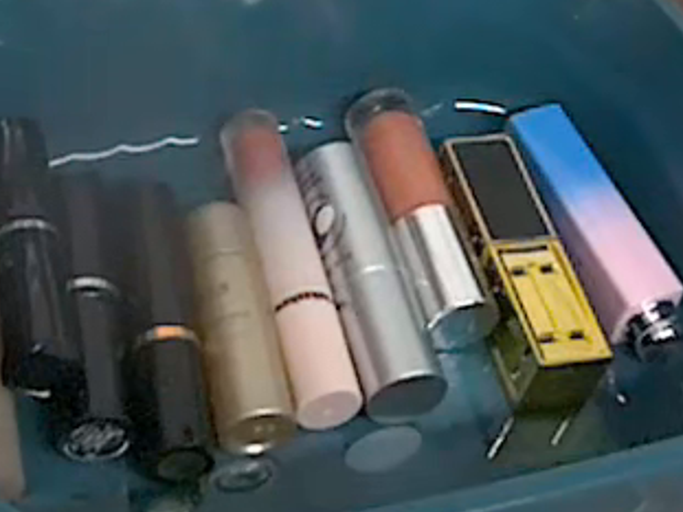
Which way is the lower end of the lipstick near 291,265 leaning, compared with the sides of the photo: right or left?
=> Right.
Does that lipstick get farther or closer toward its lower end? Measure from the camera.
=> Closer.
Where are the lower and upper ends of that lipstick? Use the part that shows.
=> 338,425 and 245,112
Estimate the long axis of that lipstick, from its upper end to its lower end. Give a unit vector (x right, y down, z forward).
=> (0.27, 0.80, -0.53)
